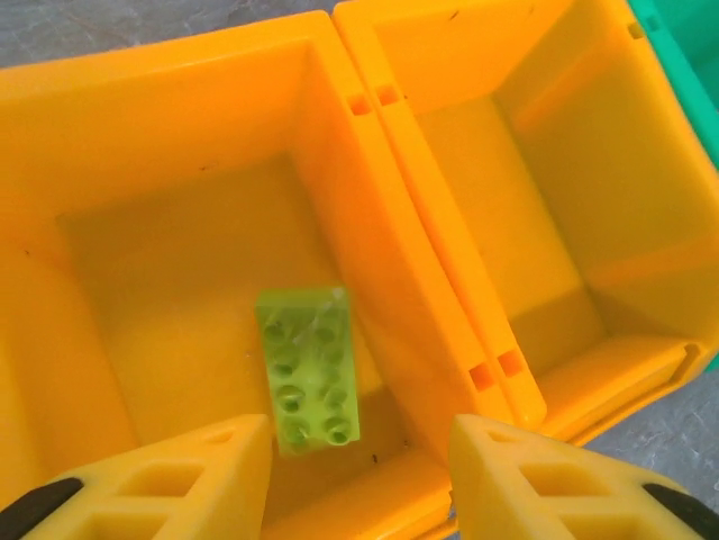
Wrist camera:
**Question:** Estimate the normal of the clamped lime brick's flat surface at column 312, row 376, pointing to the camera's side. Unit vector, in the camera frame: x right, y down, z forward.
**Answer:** [0.08, -0.04, -1.00]

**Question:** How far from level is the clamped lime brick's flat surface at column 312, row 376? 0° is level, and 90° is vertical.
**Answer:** 14°

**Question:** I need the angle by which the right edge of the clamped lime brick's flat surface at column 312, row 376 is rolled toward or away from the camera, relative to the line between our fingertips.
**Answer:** Away by 5°

